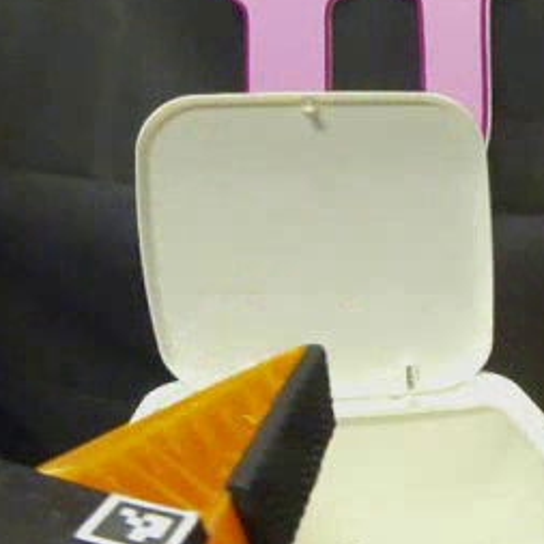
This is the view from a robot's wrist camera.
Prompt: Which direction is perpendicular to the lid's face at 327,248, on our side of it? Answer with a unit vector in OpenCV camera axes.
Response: (-0.06, 0.34, -0.94)

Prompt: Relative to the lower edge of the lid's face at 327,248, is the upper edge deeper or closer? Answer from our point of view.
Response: Closer.

